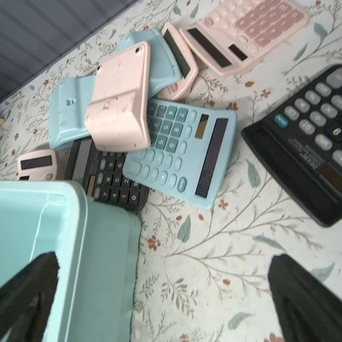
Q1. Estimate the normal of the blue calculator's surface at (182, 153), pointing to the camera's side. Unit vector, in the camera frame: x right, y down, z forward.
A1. [-0.39, -0.17, -0.90]

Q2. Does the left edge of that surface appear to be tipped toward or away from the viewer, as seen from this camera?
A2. Away

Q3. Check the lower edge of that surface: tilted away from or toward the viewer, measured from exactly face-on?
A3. Toward

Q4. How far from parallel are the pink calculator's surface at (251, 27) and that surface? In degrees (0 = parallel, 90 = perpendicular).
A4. 7°

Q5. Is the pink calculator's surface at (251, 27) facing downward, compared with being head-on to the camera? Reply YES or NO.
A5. NO

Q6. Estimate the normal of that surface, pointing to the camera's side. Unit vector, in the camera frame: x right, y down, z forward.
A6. [-0.32, -0.27, -0.91]

